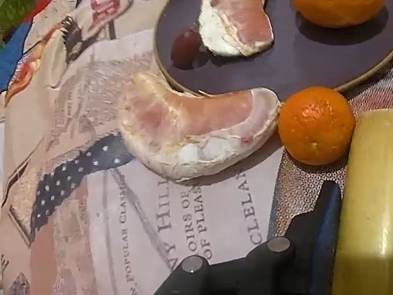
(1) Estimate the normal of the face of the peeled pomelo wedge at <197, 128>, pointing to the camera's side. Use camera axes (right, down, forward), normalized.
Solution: (-0.47, -0.32, -0.82)
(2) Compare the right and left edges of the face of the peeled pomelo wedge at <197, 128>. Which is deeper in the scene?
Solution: the left edge
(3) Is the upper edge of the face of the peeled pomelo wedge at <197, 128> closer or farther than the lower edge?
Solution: farther
